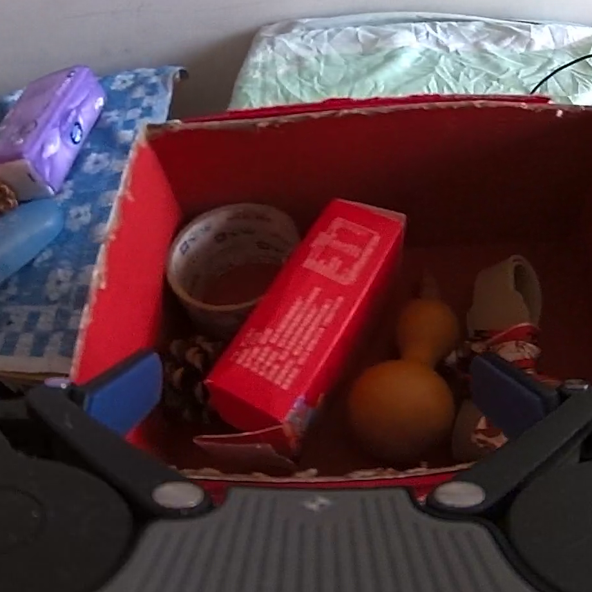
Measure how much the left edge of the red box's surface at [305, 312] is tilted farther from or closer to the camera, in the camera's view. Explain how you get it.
Normal (right, down, forward): [-0.04, -0.52, -0.85]
Result: 2° farther
